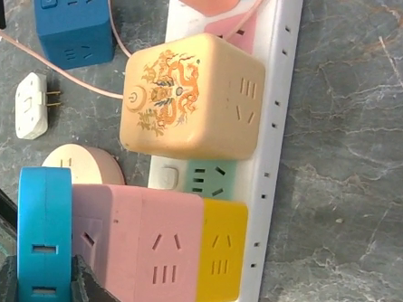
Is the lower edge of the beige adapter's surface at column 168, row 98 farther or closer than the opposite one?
closer
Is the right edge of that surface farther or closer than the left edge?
closer
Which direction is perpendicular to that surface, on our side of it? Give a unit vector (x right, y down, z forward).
x=-0.52, y=-0.13, z=-0.85
